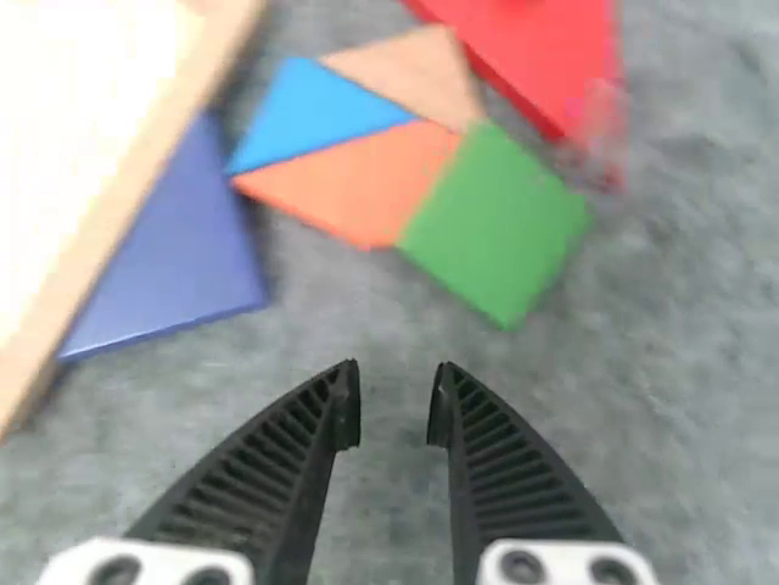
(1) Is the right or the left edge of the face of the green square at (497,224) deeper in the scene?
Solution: Right.
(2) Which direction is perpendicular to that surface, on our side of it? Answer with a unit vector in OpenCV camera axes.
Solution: (0.17, 0.00, -0.99)
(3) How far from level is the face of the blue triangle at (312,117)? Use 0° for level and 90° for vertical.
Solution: 4 deg.
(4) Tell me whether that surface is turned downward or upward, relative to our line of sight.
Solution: Up.
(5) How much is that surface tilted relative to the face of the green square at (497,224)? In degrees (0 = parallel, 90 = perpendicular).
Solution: 8 deg.
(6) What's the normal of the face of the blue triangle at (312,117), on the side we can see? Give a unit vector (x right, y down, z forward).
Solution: (0.12, -0.13, -0.98)
